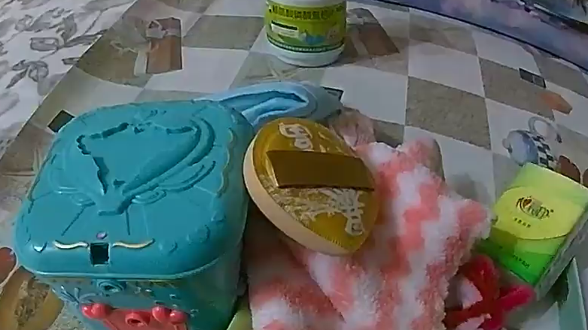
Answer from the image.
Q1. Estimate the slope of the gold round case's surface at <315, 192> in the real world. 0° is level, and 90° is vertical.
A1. 30 deg

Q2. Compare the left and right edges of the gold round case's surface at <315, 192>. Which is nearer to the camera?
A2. Left

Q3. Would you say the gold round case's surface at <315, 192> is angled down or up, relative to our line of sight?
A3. Up

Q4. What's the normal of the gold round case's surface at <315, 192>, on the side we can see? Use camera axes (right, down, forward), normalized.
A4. x=0.45, y=-0.52, z=-0.73

